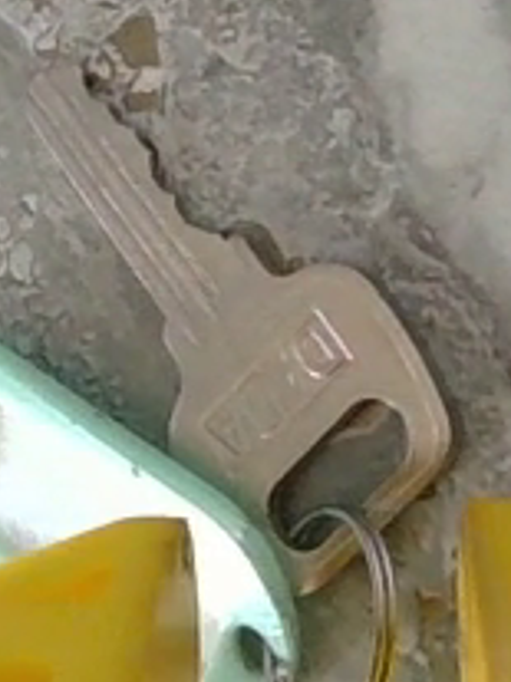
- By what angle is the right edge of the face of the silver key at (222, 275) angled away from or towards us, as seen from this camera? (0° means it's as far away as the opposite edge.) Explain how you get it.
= Normal (right, down, forward): (-0.57, 0.03, -0.82)
Result: towards by 36°
